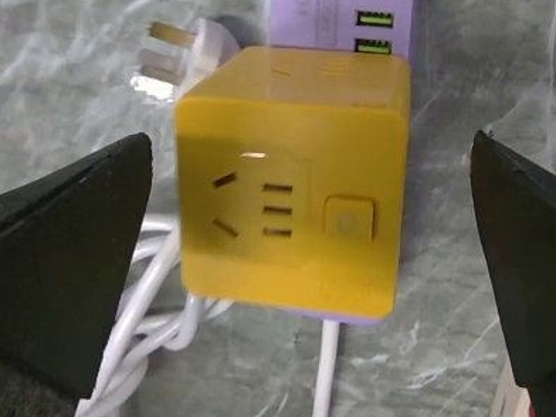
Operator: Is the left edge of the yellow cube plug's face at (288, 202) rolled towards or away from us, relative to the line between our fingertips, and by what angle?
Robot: 8 degrees away
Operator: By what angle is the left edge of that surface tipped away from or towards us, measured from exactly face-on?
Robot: 14 degrees away
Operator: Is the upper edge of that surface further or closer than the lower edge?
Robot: closer
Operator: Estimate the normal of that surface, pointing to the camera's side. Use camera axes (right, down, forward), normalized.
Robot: [-0.23, 0.47, -0.86]
